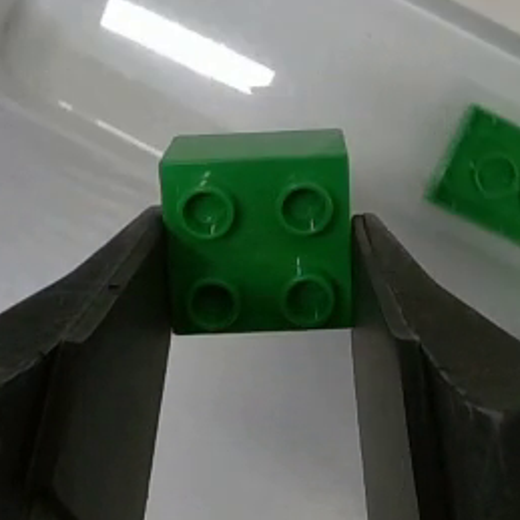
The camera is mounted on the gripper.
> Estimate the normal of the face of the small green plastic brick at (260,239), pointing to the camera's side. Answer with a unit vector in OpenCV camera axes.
[-0.06, 0.32, -0.95]
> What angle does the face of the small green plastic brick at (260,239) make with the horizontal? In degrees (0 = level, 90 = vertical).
6 deg
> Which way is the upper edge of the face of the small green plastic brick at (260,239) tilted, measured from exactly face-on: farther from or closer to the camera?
closer
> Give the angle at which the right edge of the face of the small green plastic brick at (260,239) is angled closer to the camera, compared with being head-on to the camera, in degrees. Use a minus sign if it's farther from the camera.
4
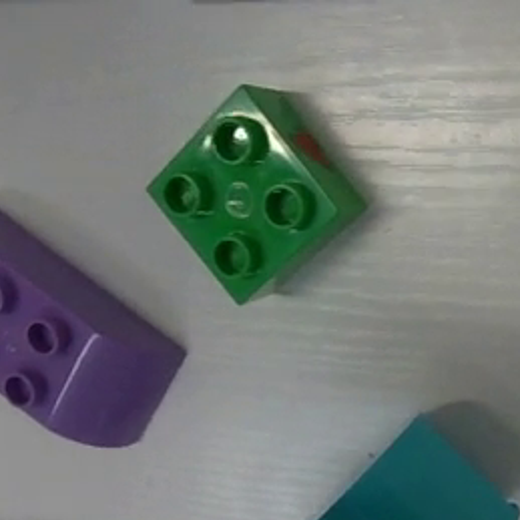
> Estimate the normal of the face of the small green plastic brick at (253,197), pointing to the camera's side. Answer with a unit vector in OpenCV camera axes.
[-0.40, 0.12, -0.91]
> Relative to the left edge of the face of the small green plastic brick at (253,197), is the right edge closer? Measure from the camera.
yes
